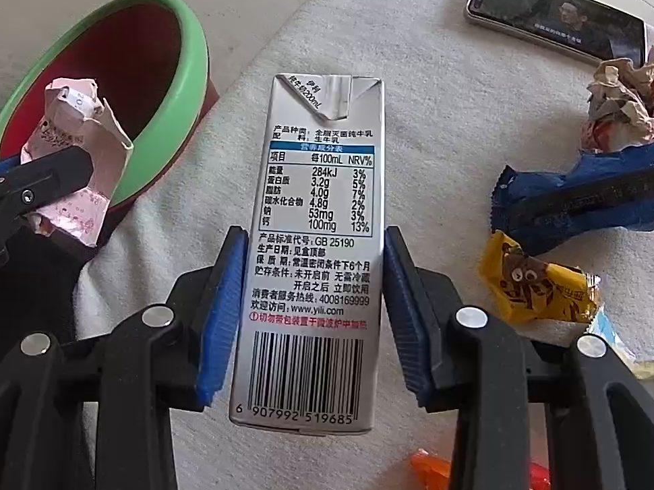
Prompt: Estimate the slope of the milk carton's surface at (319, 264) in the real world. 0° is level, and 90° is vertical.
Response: 10°

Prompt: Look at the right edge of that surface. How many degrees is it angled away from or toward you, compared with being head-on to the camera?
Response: 2° toward

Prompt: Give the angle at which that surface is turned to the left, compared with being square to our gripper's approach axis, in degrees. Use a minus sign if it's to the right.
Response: 5

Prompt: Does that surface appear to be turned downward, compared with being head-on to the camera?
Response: no

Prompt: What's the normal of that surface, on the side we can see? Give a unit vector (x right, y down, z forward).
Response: x=-0.02, y=-0.23, z=-0.97

